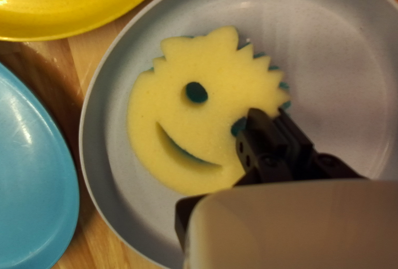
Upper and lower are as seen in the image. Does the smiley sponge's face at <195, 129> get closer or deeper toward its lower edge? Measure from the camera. deeper
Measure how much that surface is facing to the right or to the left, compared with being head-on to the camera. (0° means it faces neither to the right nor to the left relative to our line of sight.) 5° left
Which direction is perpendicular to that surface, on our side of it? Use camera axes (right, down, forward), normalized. [-0.08, 0.28, -0.96]
